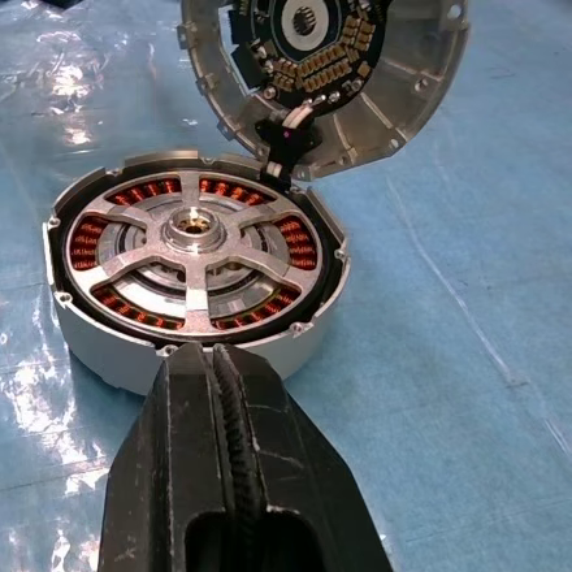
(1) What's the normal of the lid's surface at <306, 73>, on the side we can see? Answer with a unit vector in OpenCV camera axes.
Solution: x=-0.53, y=0.44, z=-0.72
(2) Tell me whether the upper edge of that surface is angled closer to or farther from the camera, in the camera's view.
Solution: Closer
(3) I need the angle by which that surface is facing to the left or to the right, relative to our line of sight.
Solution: 30 deg left
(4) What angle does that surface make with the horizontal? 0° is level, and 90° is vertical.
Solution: 84 deg
